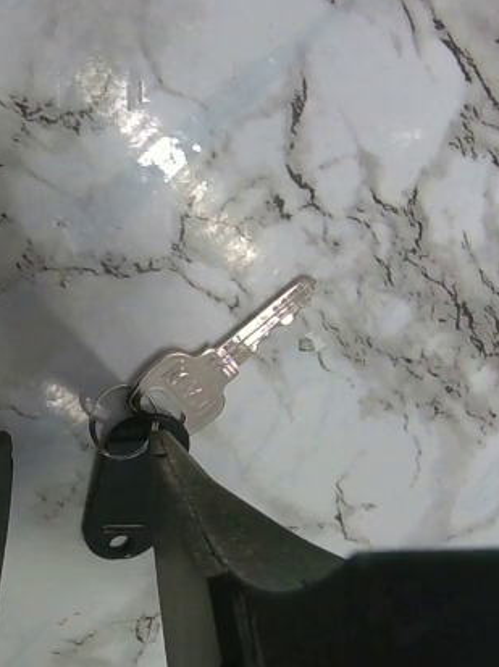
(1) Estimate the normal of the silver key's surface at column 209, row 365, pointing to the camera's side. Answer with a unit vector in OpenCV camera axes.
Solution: [0.42, 0.44, -0.80]
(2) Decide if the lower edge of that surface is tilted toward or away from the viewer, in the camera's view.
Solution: away
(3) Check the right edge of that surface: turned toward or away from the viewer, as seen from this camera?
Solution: away
